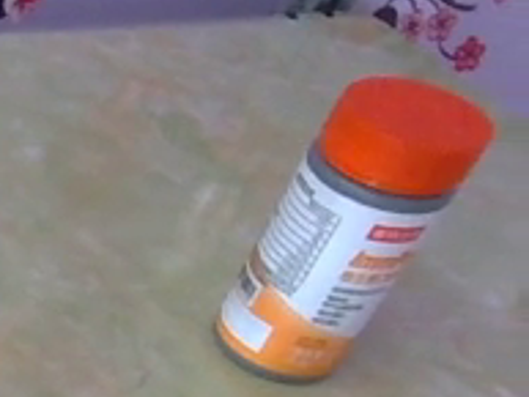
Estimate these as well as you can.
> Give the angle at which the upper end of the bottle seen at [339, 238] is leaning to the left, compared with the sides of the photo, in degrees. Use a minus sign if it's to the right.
-30
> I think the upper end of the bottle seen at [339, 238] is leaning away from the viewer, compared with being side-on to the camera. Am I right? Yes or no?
No.
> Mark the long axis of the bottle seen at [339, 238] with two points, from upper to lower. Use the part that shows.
[429, 84] and [262, 375]
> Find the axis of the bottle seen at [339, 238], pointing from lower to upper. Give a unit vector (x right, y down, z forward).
(0.34, -0.85, -0.41)
